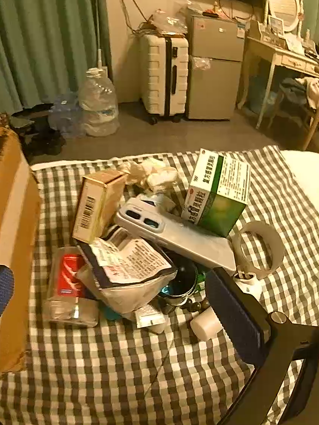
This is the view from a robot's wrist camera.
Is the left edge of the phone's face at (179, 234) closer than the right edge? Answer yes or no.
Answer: yes
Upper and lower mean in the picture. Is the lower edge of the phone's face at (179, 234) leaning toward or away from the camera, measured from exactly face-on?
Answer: toward
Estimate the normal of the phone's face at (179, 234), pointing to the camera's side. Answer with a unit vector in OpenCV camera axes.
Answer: [0.40, -0.78, -0.47]
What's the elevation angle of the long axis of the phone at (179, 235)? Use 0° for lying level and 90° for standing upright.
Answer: 13 degrees
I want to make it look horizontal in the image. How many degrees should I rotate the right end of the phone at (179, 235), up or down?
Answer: turn it 26 degrees up
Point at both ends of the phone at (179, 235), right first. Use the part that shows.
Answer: (238, 264) and (119, 206)
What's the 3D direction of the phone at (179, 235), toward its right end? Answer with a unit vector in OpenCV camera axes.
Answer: [0.90, 0.43, 0.02]
